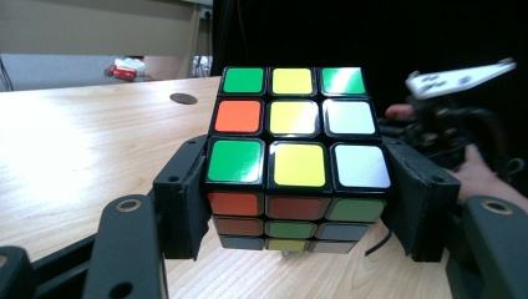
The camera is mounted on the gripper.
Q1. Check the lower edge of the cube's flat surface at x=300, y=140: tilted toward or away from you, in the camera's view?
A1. Toward me.

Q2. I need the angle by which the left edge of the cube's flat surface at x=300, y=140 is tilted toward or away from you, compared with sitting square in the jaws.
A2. Away from me by 1 degree.

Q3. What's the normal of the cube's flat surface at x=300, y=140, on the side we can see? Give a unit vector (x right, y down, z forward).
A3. [-0.02, -0.55, -0.84]

